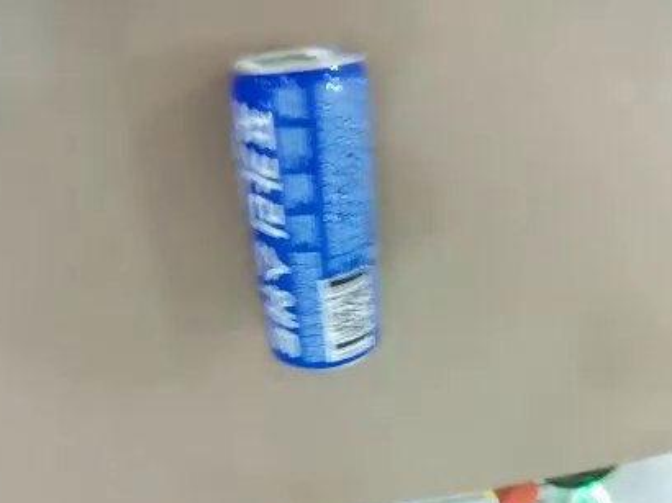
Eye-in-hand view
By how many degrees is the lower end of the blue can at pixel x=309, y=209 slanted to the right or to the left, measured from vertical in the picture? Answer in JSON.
{"direction": "right", "degrees": 9}
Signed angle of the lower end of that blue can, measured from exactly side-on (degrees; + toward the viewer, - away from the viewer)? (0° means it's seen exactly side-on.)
-22
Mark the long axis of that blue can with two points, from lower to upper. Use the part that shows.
x=334, y=367 and x=283, y=51
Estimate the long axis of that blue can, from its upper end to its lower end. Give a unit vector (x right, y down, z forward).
(0.13, 0.90, 0.41)
